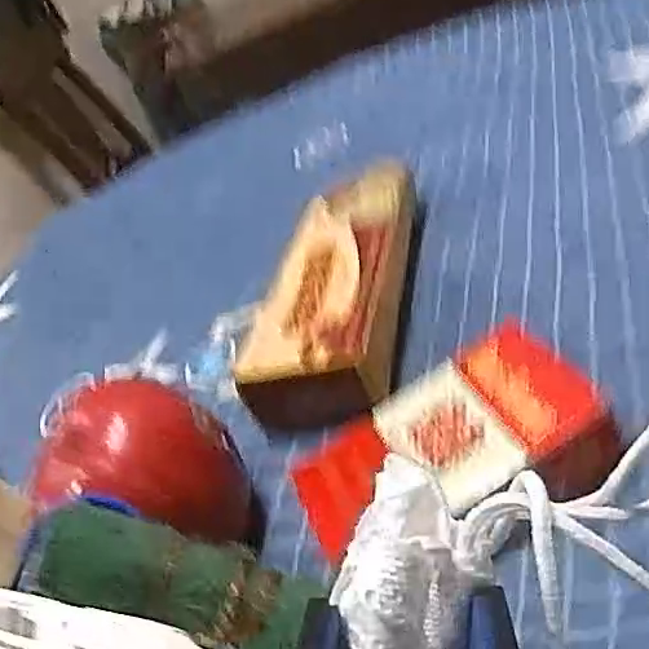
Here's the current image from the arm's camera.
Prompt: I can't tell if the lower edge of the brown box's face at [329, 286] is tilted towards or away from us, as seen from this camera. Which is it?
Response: towards us

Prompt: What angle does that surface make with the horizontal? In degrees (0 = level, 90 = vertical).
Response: 6 deg

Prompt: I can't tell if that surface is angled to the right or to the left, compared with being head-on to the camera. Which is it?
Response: to the left

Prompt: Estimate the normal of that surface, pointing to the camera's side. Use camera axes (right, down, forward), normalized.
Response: [-0.38, -0.77, -0.51]

